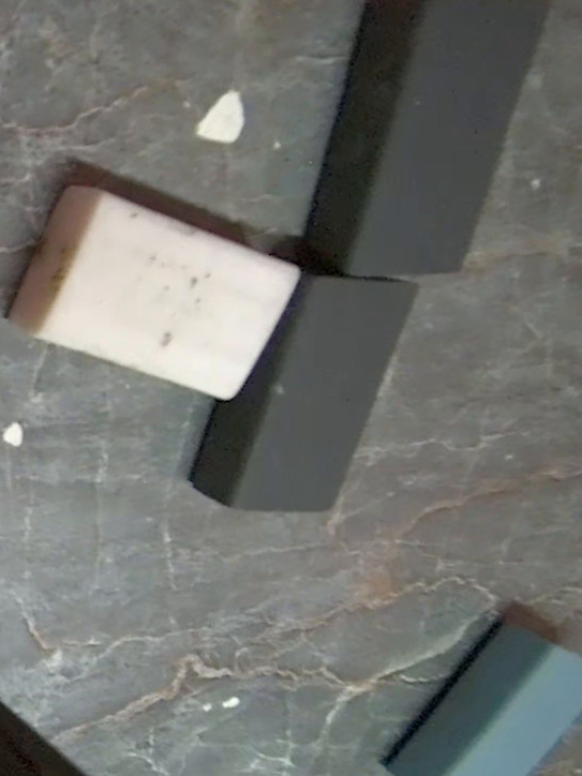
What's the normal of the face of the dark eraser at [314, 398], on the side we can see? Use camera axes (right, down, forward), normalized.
[0.74, 0.34, -0.57]

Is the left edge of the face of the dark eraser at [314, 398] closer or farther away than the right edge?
Closer.

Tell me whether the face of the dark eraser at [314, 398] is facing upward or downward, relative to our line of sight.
Down.

